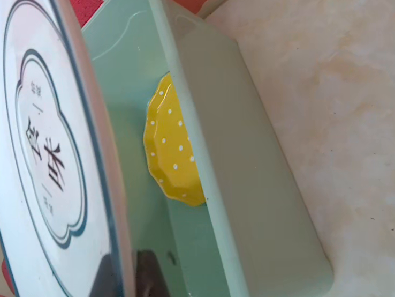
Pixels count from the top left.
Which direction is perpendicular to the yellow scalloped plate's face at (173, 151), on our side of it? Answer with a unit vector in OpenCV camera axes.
(-0.61, -0.09, -0.79)
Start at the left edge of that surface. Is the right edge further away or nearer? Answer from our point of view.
Nearer.
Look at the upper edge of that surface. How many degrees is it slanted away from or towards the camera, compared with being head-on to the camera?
Away from the camera by 7 degrees.
